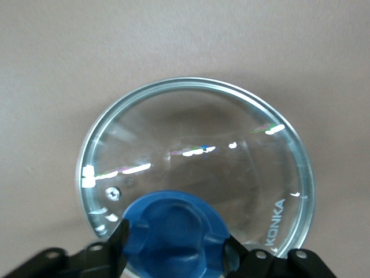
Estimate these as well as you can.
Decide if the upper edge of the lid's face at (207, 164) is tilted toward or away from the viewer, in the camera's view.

toward

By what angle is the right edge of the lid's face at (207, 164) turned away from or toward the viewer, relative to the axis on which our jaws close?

toward by 2°

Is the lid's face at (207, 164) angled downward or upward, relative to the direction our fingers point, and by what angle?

down by 9°

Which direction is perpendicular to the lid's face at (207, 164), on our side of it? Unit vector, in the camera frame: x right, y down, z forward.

x=-0.04, y=0.23, z=-0.97

